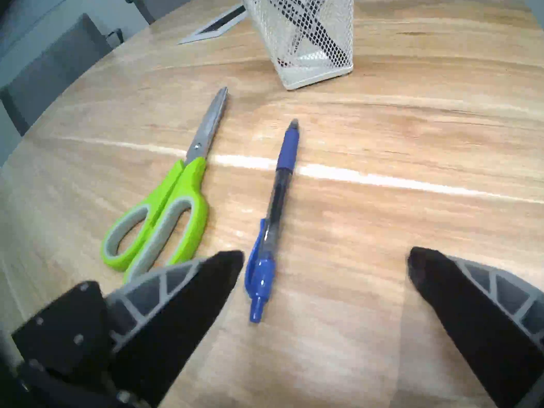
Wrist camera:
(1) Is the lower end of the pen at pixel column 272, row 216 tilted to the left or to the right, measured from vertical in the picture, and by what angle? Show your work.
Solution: Ends: lower column 249, row 322; upper column 296, row 119
Result: 13 degrees to the left.
